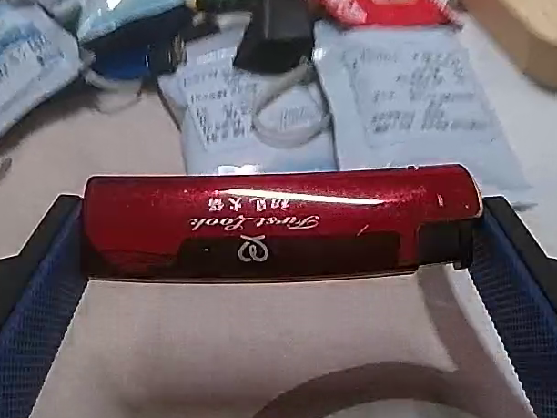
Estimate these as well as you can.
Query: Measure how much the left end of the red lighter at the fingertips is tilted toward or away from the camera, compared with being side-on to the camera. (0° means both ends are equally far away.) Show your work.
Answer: Ends: left (80, 226); right (484, 218)
Axis, right to left (right, down, forward): (-1.00, 0.02, 0.01)
Result: 0°
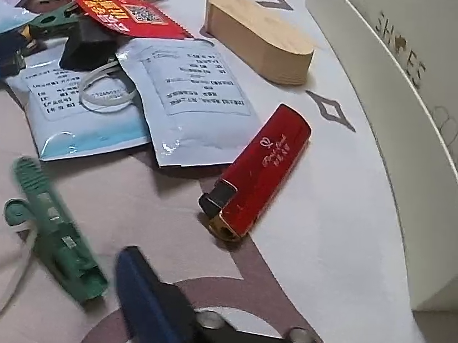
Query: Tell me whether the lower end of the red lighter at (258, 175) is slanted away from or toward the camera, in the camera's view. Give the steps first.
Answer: Ends: lower (211, 234); upper (299, 113)
Axis, upper to lower (right, down, forward): (-0.51, 0.55, -0.66)
Result: toward
